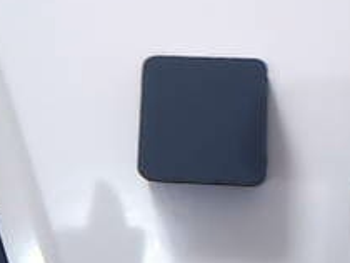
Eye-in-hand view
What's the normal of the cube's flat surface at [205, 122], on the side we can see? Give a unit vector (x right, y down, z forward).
x=-0.10, y=-0.11, z=-0.99

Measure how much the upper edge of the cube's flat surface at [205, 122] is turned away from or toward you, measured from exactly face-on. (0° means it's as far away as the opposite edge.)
7° away from me

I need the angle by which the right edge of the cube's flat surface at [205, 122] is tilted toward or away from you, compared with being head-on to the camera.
4° toward me

